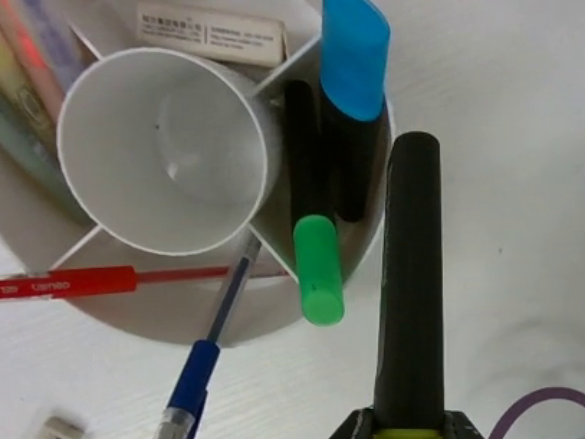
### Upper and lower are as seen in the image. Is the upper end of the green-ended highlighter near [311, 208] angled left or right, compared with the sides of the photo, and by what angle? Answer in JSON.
{"direction": "left", "degrees": 6}

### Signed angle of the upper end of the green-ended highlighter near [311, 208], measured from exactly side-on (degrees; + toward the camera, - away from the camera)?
-41

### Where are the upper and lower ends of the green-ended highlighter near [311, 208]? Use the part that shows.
[298, 81] and [324, 325]

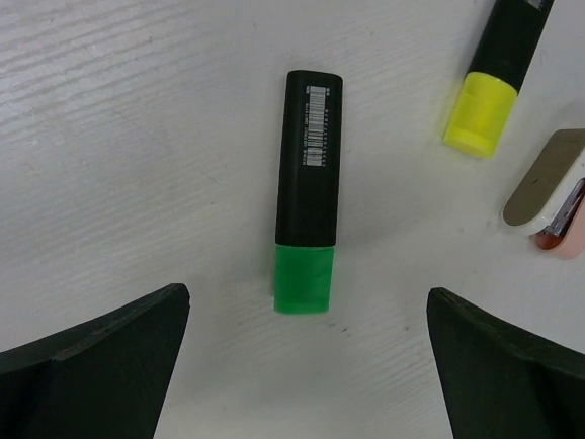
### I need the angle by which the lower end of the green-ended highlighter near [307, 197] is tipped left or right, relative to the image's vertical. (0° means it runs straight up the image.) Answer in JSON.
{"direction": "left", "degrees": 2}

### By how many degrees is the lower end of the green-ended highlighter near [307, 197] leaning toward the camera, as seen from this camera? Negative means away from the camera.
-4

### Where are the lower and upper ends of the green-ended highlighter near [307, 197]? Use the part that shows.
[304, 314] and [311, 71]

